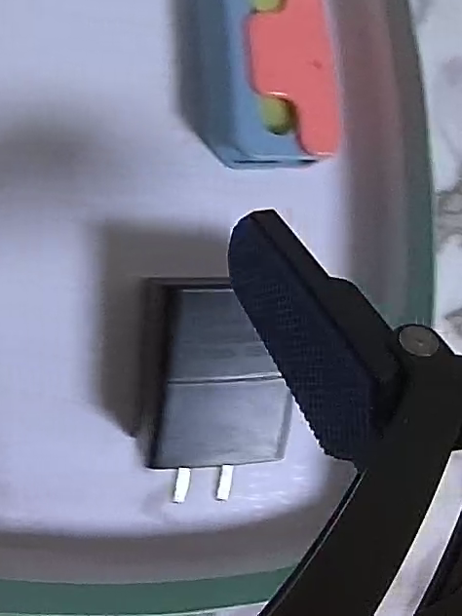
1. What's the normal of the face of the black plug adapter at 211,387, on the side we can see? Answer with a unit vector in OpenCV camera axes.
(0.30, 0.09, -0.95)
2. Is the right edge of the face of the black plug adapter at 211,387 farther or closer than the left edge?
Farther.
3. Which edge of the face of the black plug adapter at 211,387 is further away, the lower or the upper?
The lower edge.
